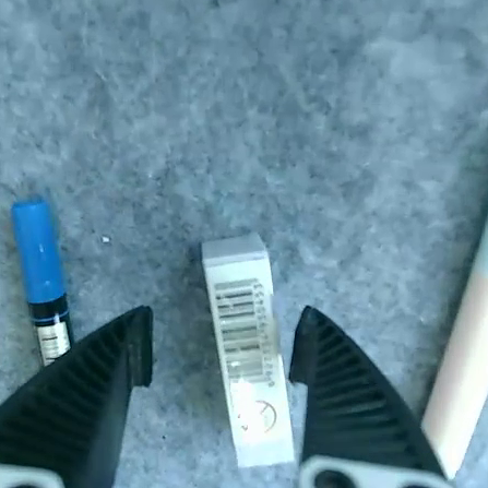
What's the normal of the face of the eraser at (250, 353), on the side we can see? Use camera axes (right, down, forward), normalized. x=0.11, y=0.33, z=-0.94
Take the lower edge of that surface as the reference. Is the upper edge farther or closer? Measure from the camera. closer
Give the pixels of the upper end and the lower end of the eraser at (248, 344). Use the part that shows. (232, 237) and (265, 465)
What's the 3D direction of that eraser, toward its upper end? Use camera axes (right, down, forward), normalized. x=-0.12, y=-0.93, z=-0.34
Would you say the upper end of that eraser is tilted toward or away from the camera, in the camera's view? toward
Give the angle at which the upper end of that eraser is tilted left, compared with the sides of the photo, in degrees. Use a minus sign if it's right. 8
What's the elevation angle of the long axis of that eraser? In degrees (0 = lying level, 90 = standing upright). 2°
